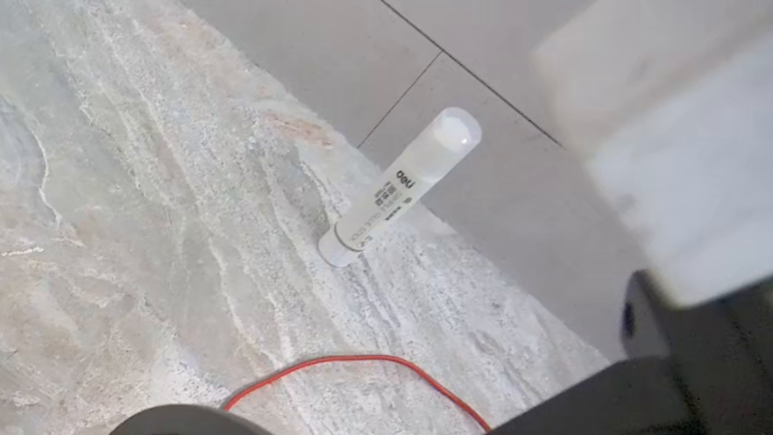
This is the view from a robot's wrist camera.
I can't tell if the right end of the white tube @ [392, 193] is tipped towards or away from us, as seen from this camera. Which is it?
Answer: Towards.
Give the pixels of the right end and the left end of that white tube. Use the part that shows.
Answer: [472, 116] and [324, 258]
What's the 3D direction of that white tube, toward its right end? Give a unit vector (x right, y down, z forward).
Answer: [0.63, -0.60, -0.50]
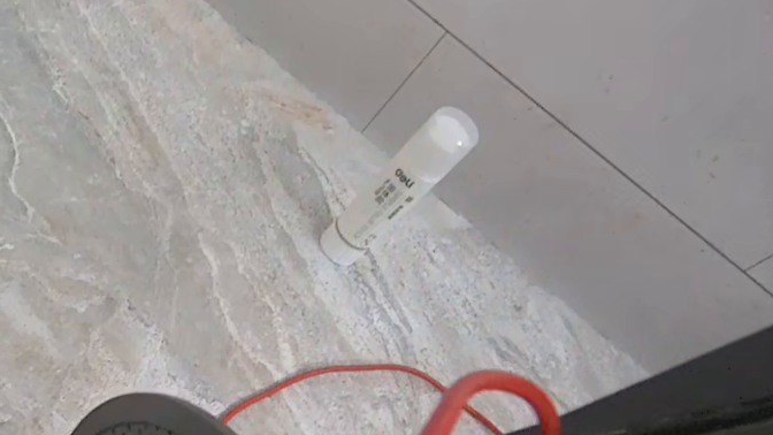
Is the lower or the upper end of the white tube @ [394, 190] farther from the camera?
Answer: Lower.
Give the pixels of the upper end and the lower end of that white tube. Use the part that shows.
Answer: [468, 116] and [328, 257]
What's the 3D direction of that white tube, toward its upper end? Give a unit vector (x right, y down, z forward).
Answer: [0.61, -0.60, -0.52]
